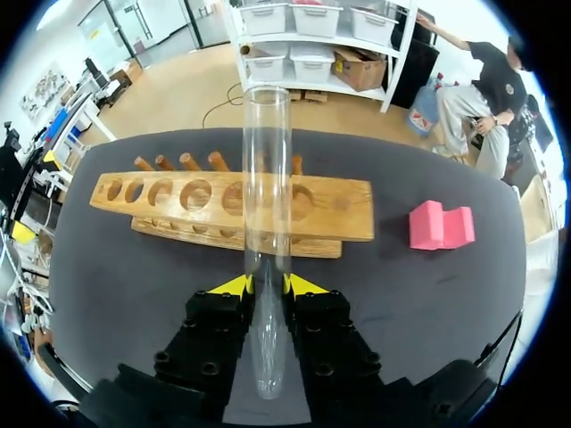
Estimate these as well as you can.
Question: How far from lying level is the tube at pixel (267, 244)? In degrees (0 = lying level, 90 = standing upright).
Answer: 19°

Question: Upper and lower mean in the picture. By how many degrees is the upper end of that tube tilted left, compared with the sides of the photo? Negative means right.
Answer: 1

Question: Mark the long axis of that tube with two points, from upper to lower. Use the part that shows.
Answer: (267, 86) and (271, 399)

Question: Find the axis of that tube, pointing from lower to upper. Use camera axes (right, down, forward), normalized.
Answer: (-0.01, -1.00, 0.01)

